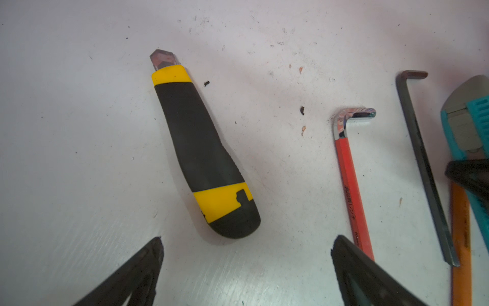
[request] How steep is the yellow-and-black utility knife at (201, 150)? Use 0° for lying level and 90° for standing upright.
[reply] 2°
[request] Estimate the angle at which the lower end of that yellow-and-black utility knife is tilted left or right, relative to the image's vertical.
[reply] 24° right
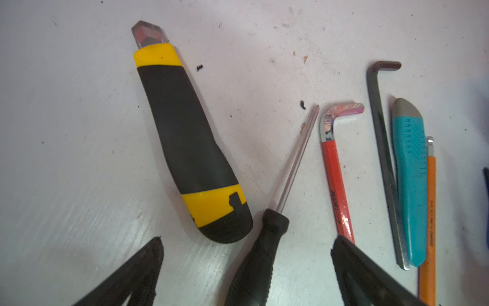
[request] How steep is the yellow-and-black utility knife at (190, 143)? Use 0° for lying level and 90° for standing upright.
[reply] 3°
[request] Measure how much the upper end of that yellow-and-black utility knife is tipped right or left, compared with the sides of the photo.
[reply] 22° left
